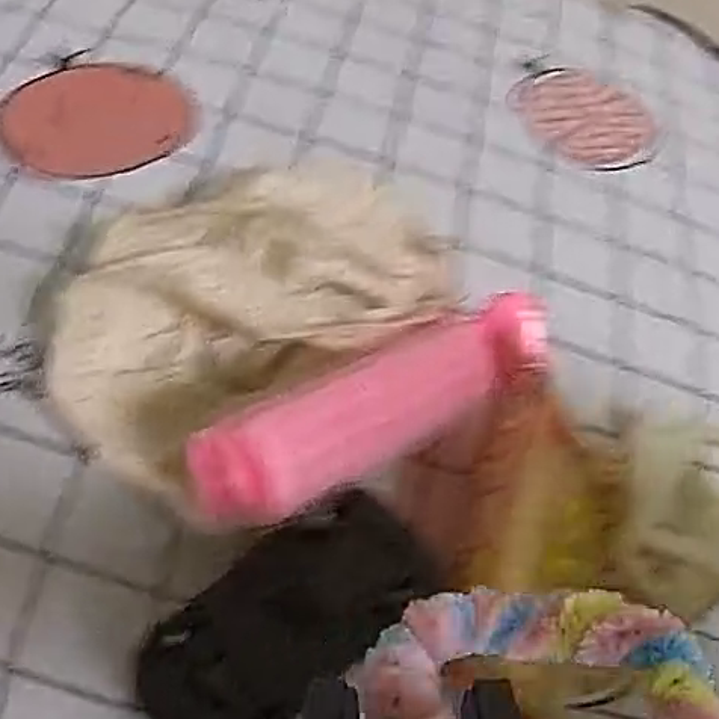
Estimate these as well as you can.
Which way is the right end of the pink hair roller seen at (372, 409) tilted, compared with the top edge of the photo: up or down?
Up
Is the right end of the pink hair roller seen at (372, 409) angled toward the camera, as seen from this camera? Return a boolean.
False
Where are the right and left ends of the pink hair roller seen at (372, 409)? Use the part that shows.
(544, 312) and (200, 508)
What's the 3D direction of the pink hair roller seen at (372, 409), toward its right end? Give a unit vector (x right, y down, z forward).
x=0.64, y=-0.32, z=0.70
